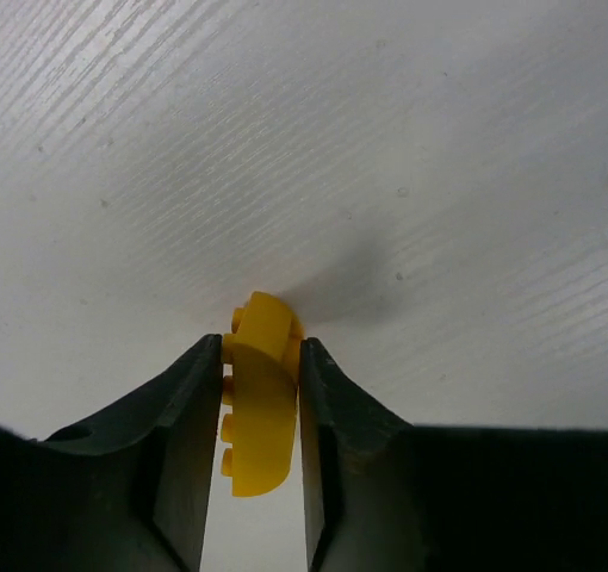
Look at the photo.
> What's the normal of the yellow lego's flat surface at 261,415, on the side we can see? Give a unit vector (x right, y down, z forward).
(0.07, 0.23, -0.97)
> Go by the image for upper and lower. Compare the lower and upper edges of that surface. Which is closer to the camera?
upper
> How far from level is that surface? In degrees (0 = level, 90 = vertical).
16°
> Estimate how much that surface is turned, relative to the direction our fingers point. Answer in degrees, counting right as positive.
1
